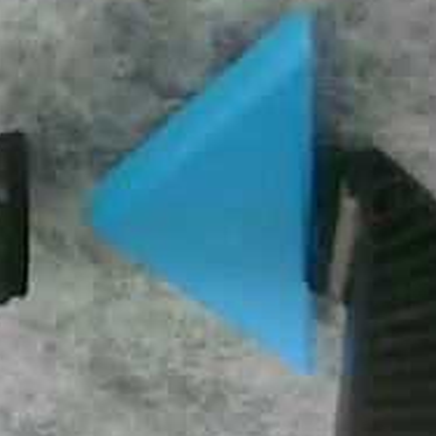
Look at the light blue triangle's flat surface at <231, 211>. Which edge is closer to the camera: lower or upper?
The upper edge
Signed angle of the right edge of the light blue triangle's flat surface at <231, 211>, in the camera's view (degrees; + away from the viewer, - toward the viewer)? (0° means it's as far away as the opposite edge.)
4
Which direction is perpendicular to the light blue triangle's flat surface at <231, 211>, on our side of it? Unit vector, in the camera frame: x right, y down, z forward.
x=0.04, y=0.61, z=-0.79
